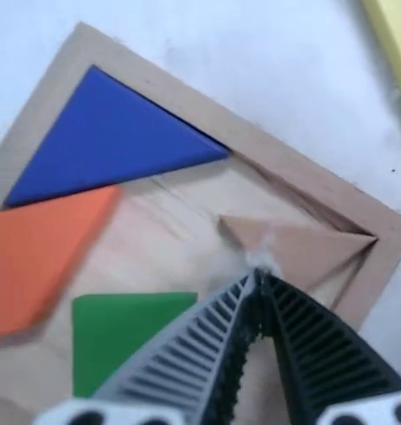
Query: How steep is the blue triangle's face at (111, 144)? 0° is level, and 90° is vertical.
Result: 2°.
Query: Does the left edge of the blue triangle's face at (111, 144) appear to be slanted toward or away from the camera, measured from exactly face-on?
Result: Away.
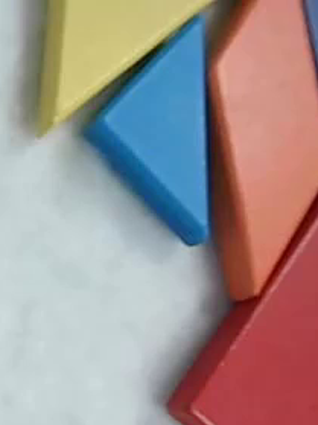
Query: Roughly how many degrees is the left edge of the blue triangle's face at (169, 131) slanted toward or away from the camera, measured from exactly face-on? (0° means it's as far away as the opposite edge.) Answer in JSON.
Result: {"direction": "toward", "degrees": 36}
